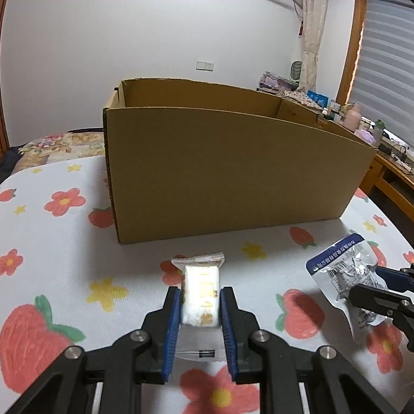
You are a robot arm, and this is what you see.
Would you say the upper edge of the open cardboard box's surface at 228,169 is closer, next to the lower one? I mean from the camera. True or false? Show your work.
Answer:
Normal (right, down, forward): x=0.30, y=0.65, z=-0.70
Result: True.
